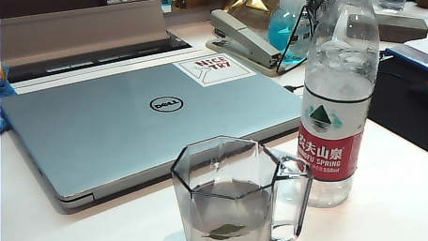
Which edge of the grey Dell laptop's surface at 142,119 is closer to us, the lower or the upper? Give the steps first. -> Normal (right, down, forward): [-0.02, -0.86, -0.51]
Result: the lower edge
